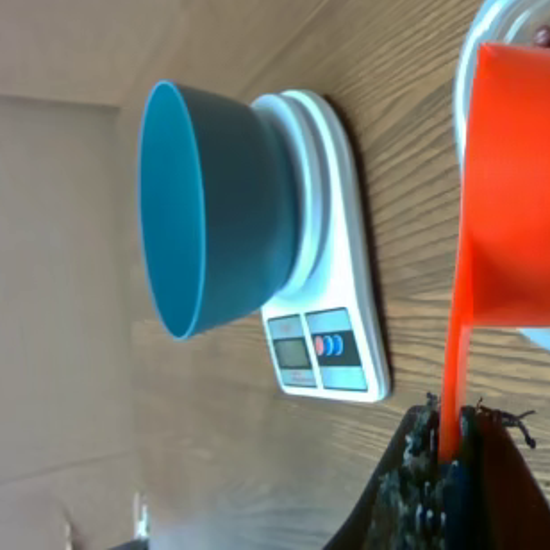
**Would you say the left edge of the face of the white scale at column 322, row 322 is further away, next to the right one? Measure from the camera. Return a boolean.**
true

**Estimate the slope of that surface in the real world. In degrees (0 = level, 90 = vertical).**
7 degrees

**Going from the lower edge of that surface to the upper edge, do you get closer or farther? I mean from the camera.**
closer

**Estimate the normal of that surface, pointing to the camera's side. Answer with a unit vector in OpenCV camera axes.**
(-0.90, 0.20, -0.38)

